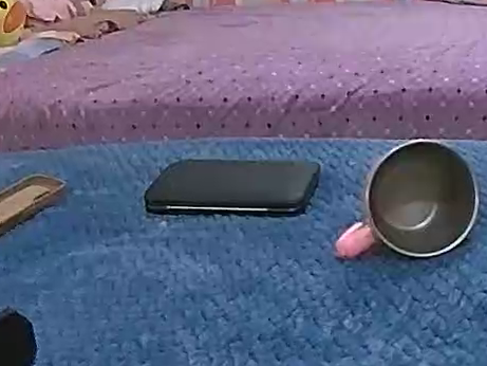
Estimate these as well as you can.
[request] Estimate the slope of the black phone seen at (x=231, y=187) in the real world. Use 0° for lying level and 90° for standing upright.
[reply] 1°
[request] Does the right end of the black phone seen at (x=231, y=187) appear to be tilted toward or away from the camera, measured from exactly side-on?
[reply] toward
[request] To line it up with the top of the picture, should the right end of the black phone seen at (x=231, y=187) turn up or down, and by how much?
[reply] 0°
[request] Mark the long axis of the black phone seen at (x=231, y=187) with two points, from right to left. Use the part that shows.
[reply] (x=319, y=187) and (x=144, y=188)
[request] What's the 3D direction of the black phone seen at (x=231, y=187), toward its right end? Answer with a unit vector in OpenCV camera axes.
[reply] (0.95, 0.00, -0.31)
